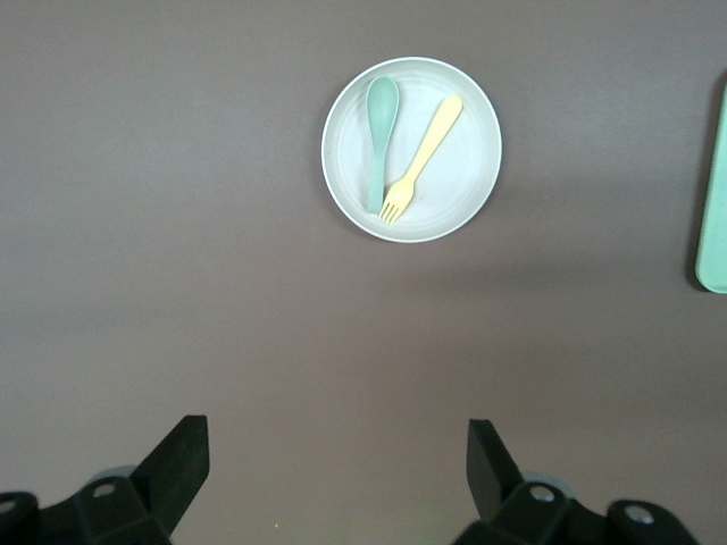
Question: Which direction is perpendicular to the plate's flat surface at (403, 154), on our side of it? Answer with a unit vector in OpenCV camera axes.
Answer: [-0.03, 0.20, -0.98]

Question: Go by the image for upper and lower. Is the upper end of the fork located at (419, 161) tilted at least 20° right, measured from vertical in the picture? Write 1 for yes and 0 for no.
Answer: 1

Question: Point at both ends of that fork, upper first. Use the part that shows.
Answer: (458, 95) and (384, 221)

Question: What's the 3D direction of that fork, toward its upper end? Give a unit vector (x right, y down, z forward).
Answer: [0.50, -0.85, -0.18]

